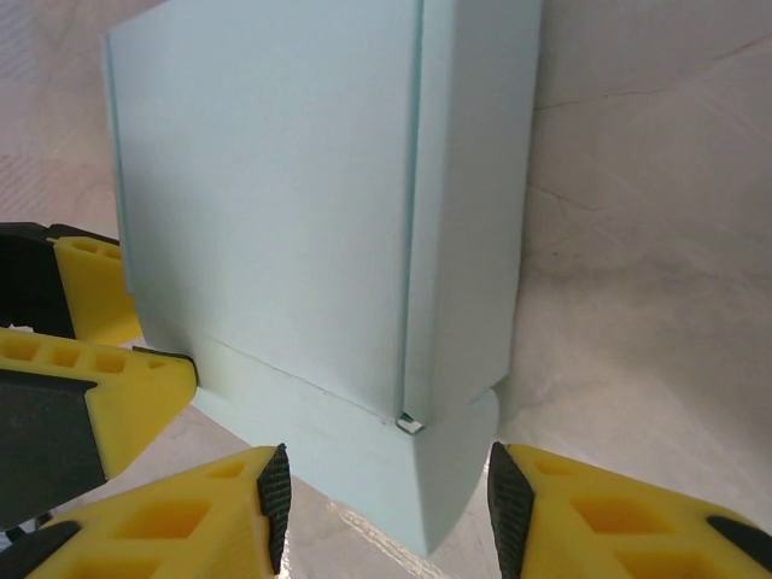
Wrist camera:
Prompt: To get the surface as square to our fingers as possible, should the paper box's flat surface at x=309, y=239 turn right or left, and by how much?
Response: turn it 42 deg right

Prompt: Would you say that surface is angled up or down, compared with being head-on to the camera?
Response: down

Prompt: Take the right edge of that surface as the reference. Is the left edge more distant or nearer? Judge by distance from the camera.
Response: more distant

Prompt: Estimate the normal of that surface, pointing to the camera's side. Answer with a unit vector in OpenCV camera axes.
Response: [-0.65, 0.17, -0.74]

